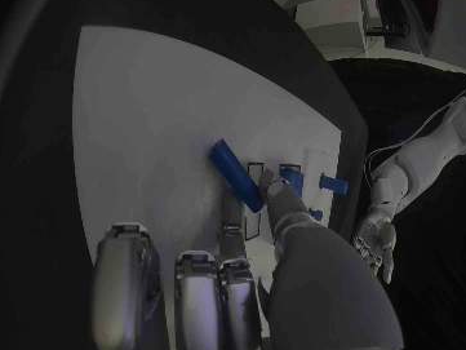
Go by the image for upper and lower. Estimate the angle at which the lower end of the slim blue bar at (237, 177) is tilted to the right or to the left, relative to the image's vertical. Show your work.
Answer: Ends: lower (260, 209); upper (214, 146)
Result: 36° right
